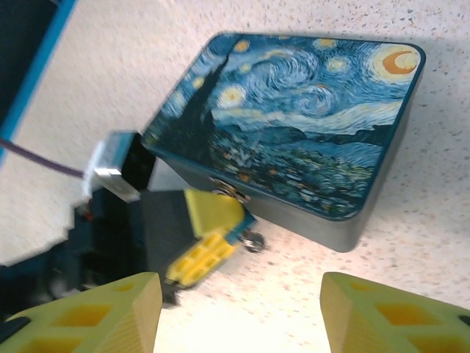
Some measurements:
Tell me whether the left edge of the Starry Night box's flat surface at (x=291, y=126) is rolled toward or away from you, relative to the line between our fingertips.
away from me

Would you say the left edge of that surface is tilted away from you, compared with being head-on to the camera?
yes

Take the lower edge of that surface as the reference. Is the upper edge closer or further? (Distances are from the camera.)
further

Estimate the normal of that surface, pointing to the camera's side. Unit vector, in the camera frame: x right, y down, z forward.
[-0.36, -0.44, -0.82]

